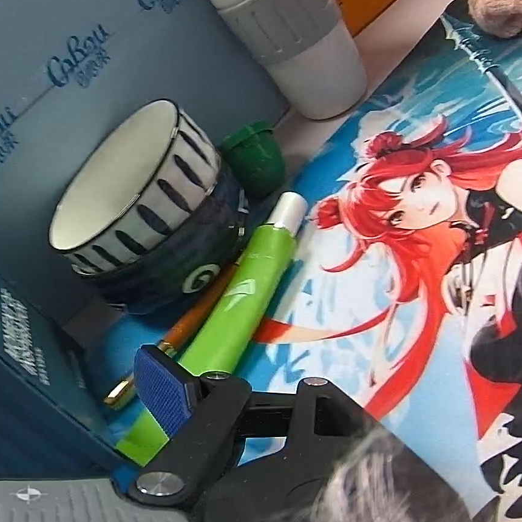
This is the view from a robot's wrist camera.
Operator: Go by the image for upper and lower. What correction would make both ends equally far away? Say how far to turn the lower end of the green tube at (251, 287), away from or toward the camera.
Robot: Turn it away from the camera by 23 deg
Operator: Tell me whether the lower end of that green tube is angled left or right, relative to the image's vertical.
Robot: Left
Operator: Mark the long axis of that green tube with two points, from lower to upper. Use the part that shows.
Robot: (201, 379) and (295, 193)
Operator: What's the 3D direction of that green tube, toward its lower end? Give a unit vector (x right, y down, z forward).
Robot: (-0.41, 0.81, -0.43)
